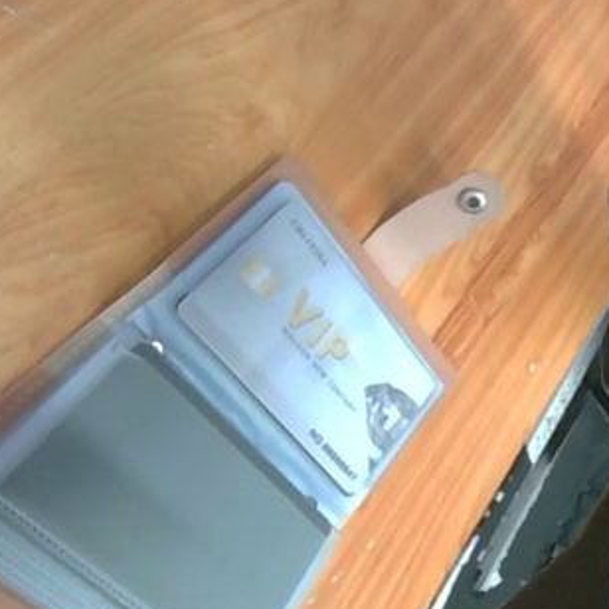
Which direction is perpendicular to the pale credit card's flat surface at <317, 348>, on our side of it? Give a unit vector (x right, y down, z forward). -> (0.56, -0.06, -0.83)
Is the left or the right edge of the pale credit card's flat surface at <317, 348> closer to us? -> The left edge.
